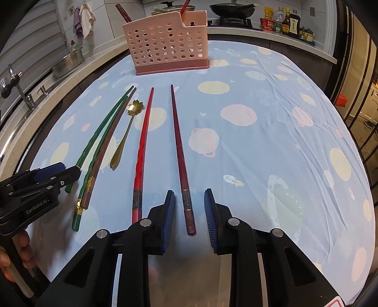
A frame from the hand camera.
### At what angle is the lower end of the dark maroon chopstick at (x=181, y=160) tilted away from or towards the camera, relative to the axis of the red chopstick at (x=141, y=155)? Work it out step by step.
Ends: lower (x=192, y=236); upper (x=171, y=84)
Axis, upper to lower (right, down, forward): x=0.14, y=0.79, z=-0.60
Other ends: lower (x=136, y=224); upper (x=153, y=87)
Other axis, upper to lower: x=0.09, y=0.79, z=-0.61
Result: 0°

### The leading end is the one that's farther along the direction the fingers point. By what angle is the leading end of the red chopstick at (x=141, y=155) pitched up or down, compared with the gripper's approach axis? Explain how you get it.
Ends: upper (x=153, y=87); lower (x=136, y=224)
Axis, lower to upper (right, down, forward): x=-0.09, y=-0.79, z=0.61
Fingers: x=0.00, y=-0.22, z=0.98
Result: 40° up

